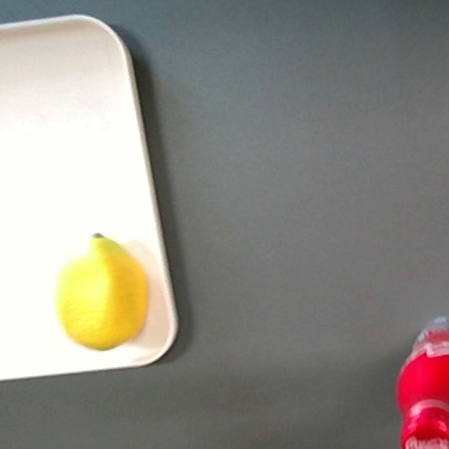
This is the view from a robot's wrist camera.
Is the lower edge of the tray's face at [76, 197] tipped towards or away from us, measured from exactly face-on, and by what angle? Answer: Towards by 2°.
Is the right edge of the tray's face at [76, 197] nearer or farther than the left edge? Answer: Nearer.
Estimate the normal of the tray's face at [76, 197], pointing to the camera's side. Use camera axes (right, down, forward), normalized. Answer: (-0.42, 0.00, -0.91)
